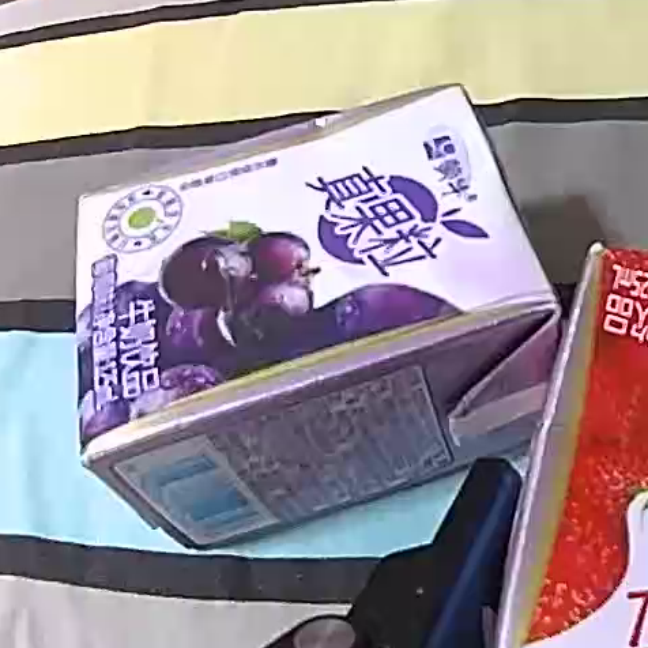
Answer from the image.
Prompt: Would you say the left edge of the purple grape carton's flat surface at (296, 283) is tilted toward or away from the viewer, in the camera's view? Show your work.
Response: Normal (right, down, forward): [-0.22, -0.55, -0.80]
Result: away from the viewer

